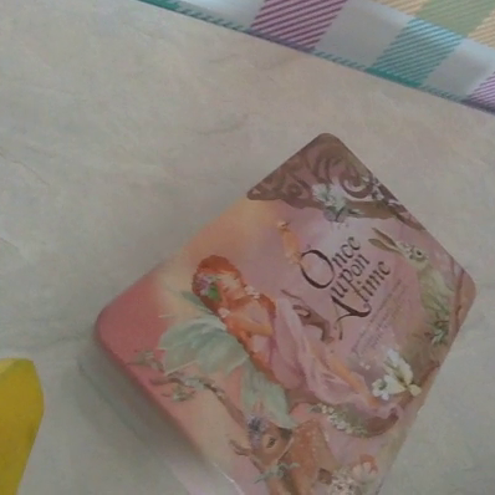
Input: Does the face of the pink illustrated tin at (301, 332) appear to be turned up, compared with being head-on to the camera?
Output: yes
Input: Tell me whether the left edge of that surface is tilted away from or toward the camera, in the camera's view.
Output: toward
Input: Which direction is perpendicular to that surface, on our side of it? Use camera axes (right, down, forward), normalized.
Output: [0.41, -0.39, -0.83]
